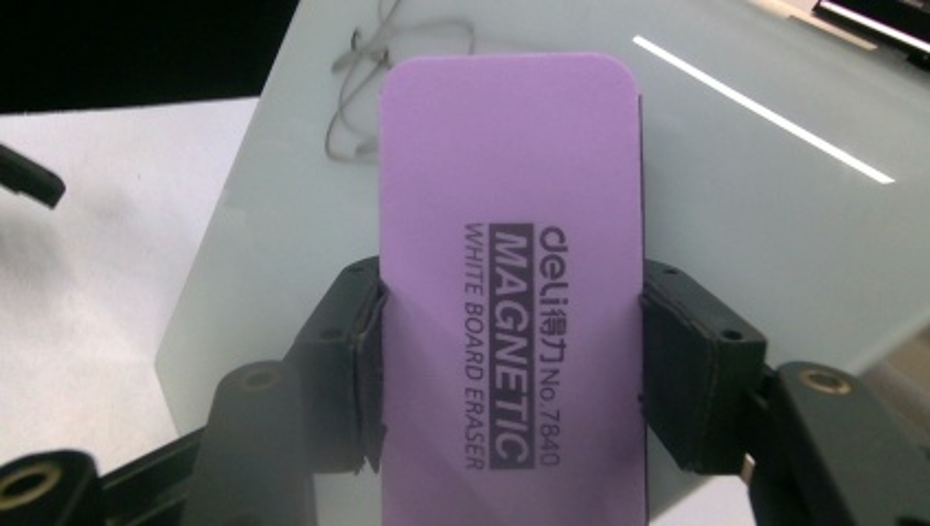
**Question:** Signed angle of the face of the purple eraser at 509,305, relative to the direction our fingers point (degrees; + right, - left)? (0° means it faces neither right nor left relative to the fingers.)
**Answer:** -6

